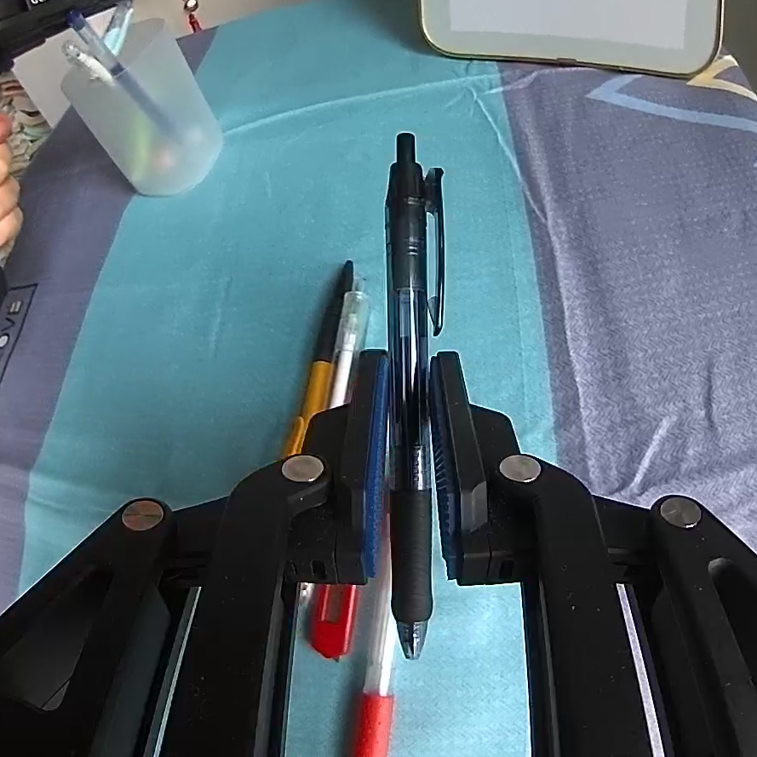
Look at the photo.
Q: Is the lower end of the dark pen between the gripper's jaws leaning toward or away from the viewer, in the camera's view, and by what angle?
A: 4 degrees toward.
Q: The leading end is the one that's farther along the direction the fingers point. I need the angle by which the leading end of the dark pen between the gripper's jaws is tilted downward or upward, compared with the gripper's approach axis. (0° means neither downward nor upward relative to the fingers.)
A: 54 degrees up.
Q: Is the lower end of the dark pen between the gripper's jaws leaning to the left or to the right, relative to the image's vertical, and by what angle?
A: 0 degrees.
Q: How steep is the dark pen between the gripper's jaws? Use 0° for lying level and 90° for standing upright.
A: 17 degrees.
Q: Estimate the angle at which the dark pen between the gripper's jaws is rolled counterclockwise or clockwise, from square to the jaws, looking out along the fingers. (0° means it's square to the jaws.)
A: 0 degrees.
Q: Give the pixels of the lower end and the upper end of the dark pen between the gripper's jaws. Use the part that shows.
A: x=410, y=658 and x=412, y=134
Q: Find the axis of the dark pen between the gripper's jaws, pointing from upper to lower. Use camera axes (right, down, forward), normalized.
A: (-0.02, 1.00, -0.10)
